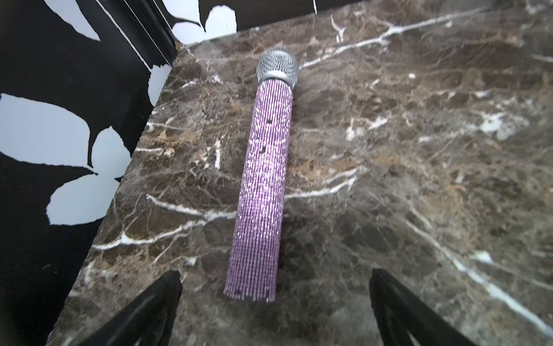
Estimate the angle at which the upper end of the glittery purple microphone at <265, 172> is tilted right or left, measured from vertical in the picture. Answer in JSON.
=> {"direction": "right", "degrees": 8}
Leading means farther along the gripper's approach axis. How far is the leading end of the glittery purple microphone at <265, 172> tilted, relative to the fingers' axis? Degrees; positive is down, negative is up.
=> -37
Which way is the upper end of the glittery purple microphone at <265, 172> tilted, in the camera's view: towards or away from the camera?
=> away
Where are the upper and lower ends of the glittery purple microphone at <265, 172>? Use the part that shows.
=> <281, 49> and <248, 300>
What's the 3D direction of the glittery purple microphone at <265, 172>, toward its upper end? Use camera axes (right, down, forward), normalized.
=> (0.10, -0.90, 0.41)
